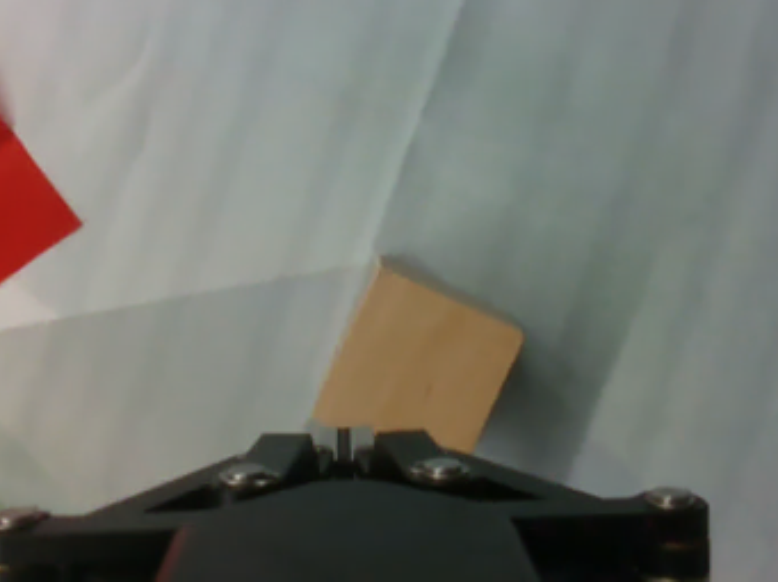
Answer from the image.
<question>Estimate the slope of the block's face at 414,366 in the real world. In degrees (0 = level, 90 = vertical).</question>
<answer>1°</answer>
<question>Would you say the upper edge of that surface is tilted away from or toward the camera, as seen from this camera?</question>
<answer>Toward</answer>
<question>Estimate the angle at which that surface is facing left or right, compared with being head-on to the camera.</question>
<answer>Right by 4°</answer>
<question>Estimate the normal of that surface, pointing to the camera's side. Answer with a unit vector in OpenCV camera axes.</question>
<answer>x=0.04, y=0.10, z=-0.99</answer>
